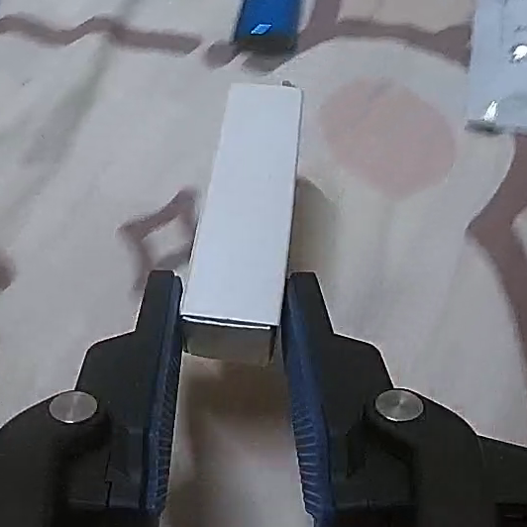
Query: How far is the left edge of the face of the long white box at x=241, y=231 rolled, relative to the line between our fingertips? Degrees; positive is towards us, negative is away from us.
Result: -2
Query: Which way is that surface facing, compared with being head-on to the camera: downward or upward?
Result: Upward
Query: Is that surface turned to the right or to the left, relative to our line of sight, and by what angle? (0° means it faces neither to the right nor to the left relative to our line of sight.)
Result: 2° to the left
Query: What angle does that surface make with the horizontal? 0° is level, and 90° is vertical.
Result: 6°
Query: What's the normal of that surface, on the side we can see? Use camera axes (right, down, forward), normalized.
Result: [0.00, -0.57, -0.83]
